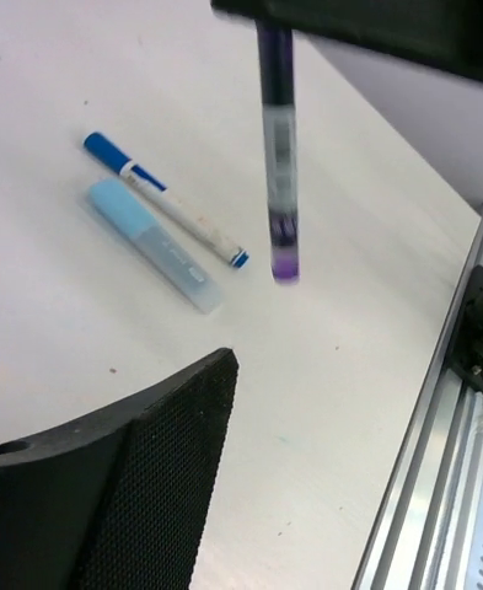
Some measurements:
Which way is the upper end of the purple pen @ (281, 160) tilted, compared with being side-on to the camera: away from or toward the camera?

toward

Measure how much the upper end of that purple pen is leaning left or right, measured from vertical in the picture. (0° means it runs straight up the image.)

3° left

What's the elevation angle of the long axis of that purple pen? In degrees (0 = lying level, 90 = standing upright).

53°

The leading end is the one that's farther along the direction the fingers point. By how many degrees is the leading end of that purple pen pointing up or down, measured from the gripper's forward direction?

75° up

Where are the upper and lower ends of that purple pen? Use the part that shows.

(275, 23) and (287, 281)

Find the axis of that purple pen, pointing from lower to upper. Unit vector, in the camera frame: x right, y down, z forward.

x=-0.09, y=-0.81, z=-0.58

